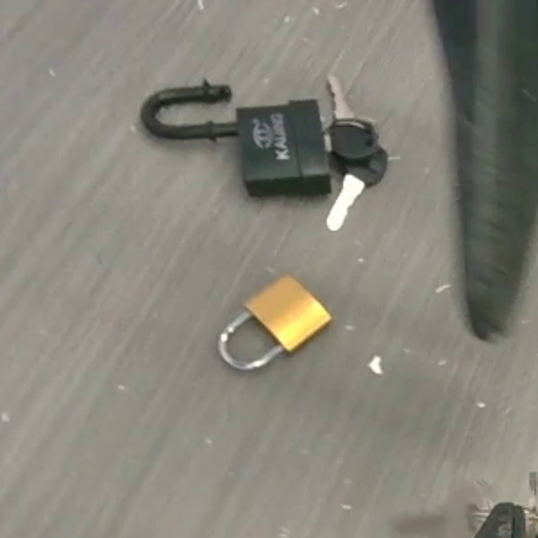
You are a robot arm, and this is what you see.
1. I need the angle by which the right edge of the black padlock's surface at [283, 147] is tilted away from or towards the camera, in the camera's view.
towards by 9 deg
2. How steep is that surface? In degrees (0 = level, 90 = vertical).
6 deg
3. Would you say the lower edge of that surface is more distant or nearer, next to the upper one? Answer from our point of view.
nearer
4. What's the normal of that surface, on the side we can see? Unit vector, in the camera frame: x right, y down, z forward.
(-0.16, -0.46, -0.88)
